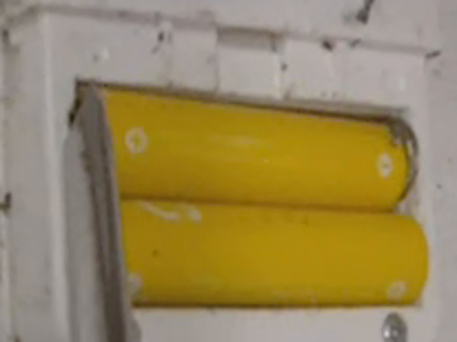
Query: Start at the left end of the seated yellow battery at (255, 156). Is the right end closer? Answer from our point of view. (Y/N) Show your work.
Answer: Ends: right (414, 171); left (100, 143)
Axis, left to right (right, down, forward): x=0.82, y=0.06, z=0.57
Result: N
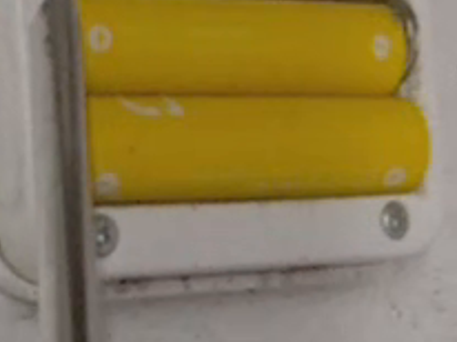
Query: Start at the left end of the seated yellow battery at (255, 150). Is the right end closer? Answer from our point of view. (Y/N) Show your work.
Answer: Ends: right (429, 147); left (87, 152)
Axis, left to right (right, down, forward): x=0.86, y=-0.02, z=0.51
Result: N
